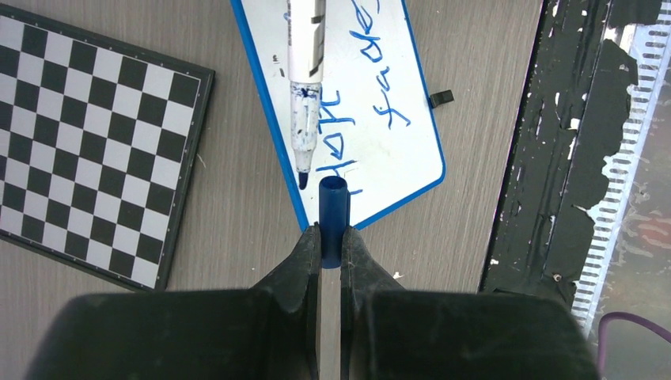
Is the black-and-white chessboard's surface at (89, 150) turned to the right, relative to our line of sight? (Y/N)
N
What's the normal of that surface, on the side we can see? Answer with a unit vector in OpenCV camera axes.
(-0.15, 0.15, -0.98)
